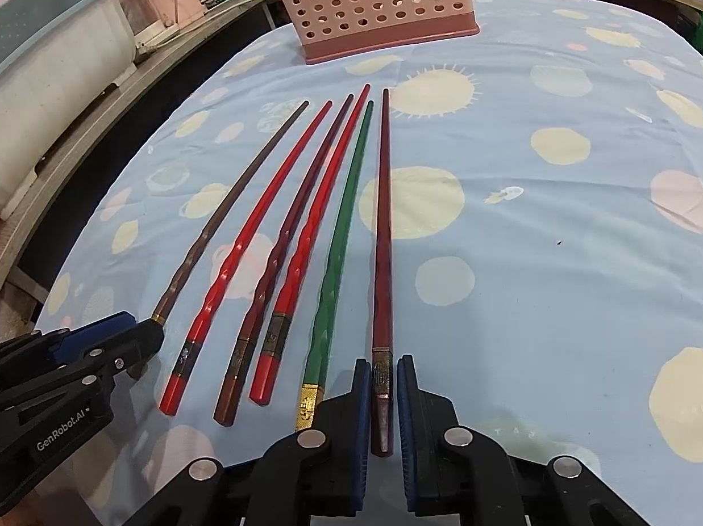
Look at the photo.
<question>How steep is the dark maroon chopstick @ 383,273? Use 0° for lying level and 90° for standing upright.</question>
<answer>1°.</answer>
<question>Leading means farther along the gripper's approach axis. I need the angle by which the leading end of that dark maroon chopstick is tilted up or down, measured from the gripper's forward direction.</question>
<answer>43° up.</answer>
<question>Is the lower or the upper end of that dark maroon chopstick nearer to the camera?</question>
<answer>Lower.</answer>
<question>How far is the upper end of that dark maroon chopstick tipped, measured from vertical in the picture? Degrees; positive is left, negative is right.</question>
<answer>-1</answer>
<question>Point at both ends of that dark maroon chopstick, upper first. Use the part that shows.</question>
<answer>385,89 and 382,457</answer>
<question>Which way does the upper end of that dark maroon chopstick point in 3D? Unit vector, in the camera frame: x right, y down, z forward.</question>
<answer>x=0.06, y=-0.82, z=0.57</answer>
